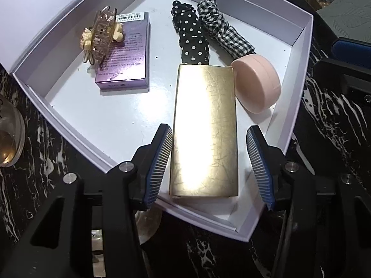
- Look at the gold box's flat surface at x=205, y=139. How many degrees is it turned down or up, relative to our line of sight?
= Up by 13°
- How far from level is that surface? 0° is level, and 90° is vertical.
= 3°
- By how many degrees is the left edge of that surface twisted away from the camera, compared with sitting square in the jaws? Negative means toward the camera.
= -4
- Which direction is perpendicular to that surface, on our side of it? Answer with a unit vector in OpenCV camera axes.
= [-0.01, -0.23, -0.97]
